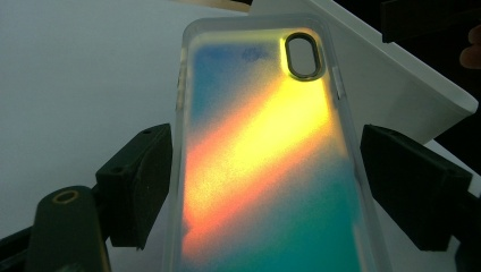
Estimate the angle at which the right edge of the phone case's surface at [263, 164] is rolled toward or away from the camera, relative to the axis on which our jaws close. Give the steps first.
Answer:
Normal (right, down, forward): (0.00, -0.46, -0.89)
Line between the fingertips: (1.00, 0.01, 0.00)
Result: 0°.
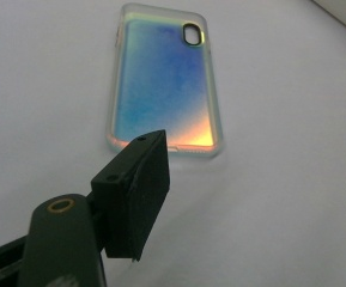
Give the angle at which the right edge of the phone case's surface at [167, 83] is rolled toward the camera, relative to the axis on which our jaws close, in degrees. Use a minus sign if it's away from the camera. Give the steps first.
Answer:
Normal (right, down, forward): (0.10, -0.52, -0.85)
Line between the fingertips: (0.97, 0.01, -0.23)
Result: -17
